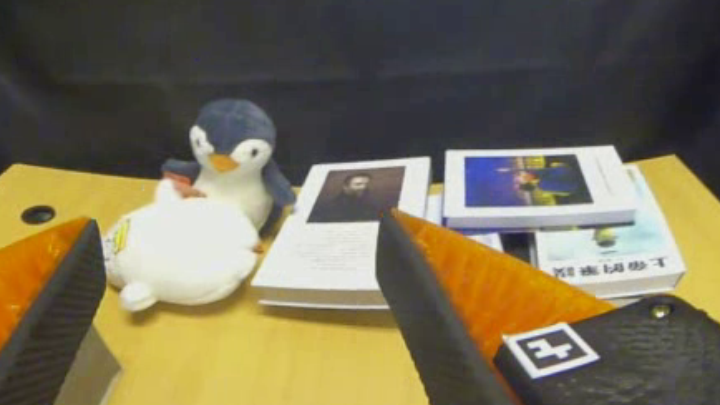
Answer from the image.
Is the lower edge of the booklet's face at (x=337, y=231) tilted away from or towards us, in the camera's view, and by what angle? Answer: 49° towards us
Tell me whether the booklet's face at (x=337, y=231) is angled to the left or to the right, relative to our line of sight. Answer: to the left
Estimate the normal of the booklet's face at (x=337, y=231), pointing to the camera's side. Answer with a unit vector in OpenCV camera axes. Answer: (-0.15, -0.78, -0.61)
